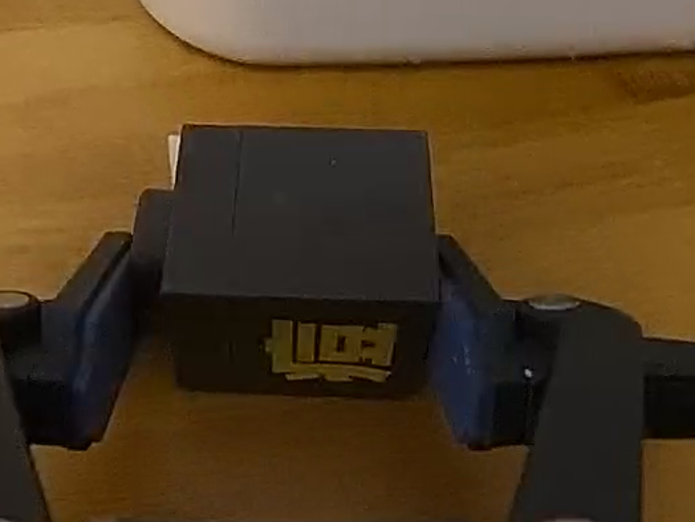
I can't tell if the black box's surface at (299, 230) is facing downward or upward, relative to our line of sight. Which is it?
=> up
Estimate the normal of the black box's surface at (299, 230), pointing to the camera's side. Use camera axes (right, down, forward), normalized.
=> (0.03, -0.60, -0.80)
